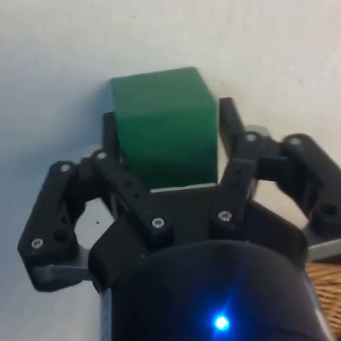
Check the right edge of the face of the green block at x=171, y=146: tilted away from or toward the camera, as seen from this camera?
Away from the camera.
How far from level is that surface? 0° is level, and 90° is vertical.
2°.
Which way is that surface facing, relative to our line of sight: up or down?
Down.
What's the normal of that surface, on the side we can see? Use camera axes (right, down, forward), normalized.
x=0.15, y=0.51, z=-0.85
